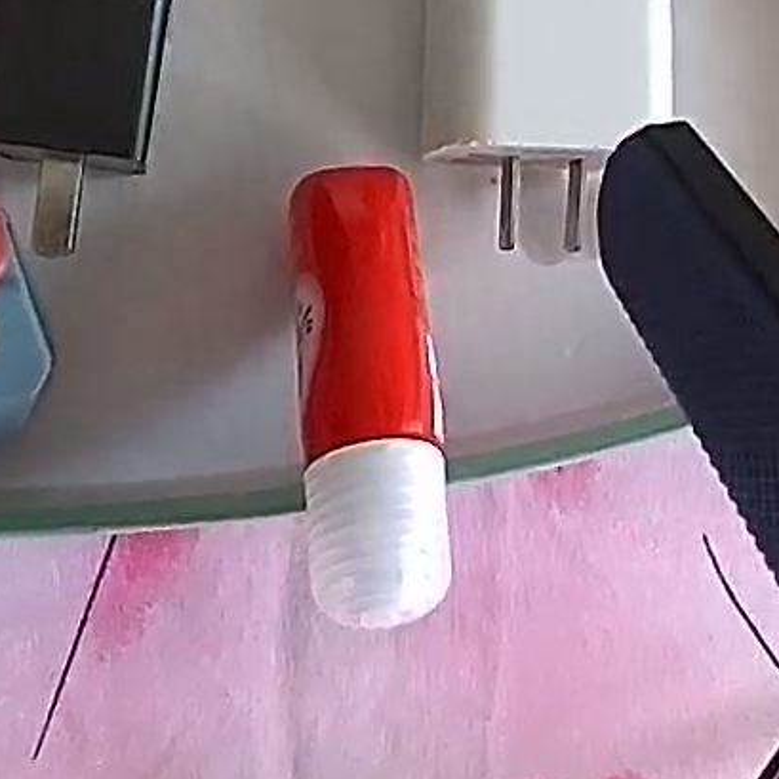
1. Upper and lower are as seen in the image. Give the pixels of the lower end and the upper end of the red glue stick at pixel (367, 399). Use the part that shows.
(374, 631) and (354, 165)
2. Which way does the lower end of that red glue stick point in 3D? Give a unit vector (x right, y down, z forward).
(0.07, 0.92, -0.38)
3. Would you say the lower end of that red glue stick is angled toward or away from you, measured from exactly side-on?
Toward me
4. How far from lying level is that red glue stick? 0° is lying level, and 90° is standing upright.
25 degrees
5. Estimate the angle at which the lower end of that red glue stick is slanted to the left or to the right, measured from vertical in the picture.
2 degrees to the right
